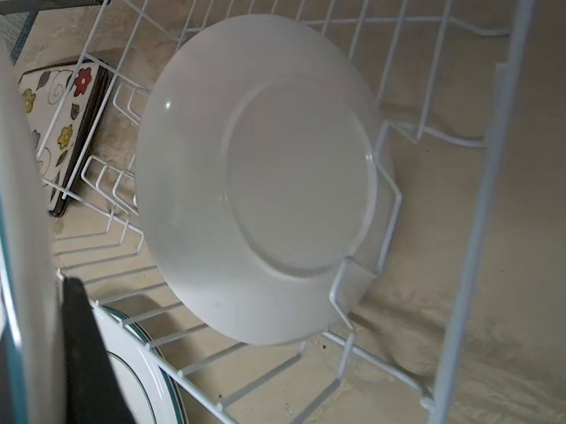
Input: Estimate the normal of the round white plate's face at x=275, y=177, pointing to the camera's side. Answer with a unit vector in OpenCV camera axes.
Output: [0.69, 0.14, -0.71]
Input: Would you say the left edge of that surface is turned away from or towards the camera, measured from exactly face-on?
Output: towards
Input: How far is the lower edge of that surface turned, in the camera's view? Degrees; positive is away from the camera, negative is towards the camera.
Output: 7
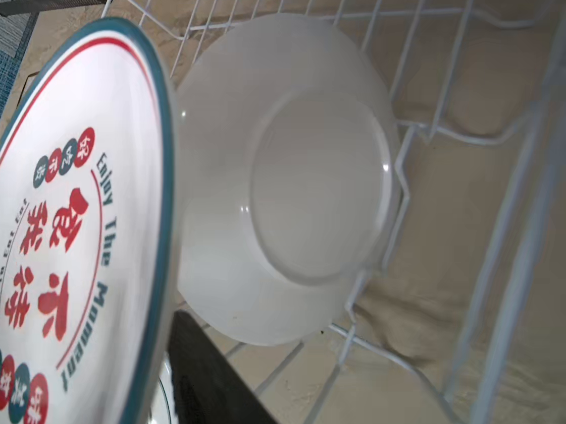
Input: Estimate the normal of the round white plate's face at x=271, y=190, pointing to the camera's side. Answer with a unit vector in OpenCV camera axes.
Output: [0.74, 0.21, -0.64]
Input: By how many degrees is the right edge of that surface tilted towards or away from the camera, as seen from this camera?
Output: 48 deg away
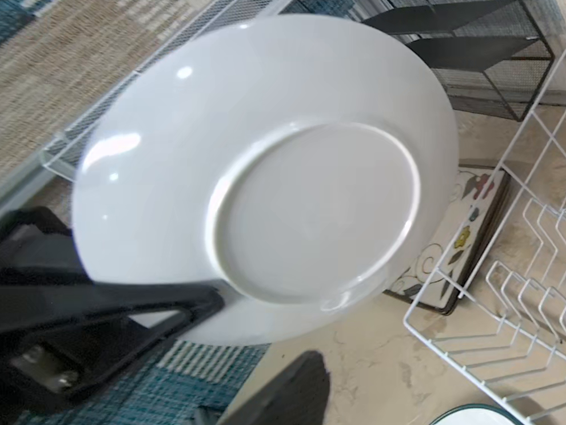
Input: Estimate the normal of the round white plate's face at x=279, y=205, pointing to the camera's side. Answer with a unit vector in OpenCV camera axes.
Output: [0.03, 0.47, -0.88]
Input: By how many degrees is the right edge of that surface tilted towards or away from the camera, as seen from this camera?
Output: 2 deg away
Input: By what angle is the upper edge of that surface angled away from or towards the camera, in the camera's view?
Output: 27 deg towards
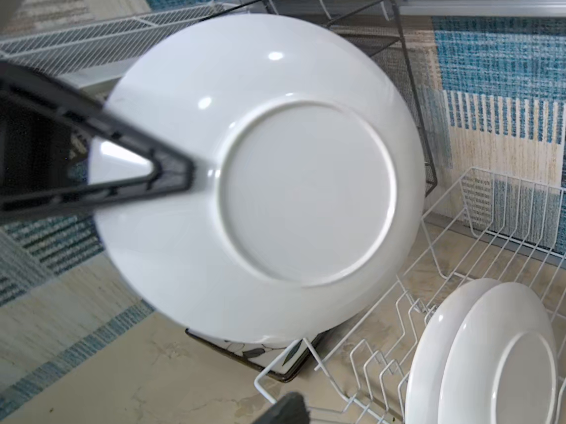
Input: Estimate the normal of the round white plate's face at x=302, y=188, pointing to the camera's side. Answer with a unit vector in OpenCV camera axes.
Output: [0.18, 0.11, -0.98]
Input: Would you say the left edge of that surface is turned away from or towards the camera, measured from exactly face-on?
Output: towards
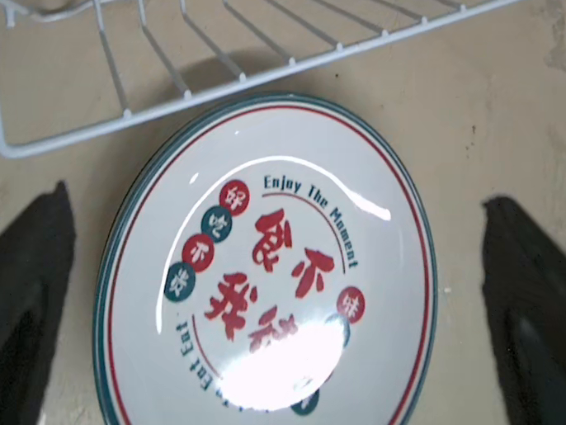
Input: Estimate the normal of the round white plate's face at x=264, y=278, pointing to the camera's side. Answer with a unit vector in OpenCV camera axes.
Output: [0.37, 0.20, -0.91]
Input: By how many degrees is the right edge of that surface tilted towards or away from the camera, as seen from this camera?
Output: 21 deg away
